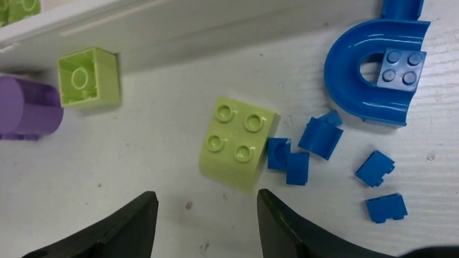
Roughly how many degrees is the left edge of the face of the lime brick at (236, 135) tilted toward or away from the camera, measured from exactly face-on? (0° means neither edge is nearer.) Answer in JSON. {"direction": "away", "degrees": 18}
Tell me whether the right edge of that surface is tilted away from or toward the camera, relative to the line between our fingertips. Toward.
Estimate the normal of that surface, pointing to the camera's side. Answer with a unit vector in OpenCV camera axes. (-0.34, -0.03, -0.94)
